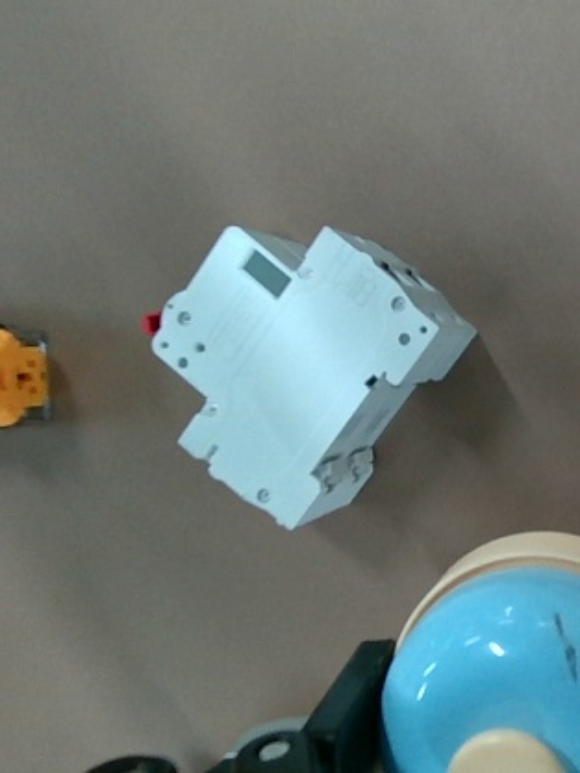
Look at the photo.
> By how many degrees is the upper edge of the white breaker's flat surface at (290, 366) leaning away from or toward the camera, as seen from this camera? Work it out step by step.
Normal (right, down, forward): x=-0.52, y=0.04, z=-0.86
Result: toward by 1°
